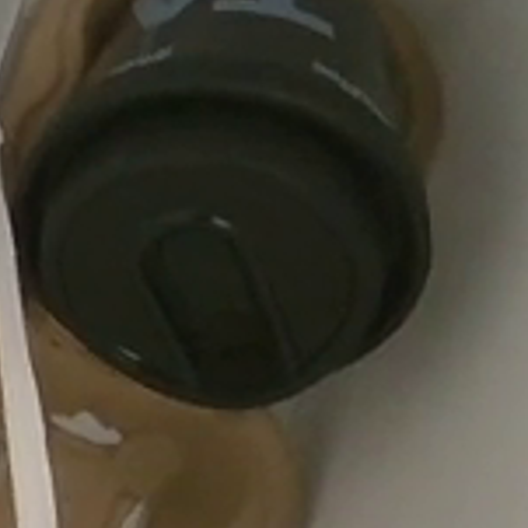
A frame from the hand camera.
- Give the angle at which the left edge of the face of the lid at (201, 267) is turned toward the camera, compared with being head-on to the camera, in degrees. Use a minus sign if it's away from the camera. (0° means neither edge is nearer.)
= -11
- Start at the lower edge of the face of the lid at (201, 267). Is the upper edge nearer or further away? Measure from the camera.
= Nearer.
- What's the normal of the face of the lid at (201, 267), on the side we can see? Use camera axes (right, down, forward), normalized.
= [-0.13, 0.56, -0.82]
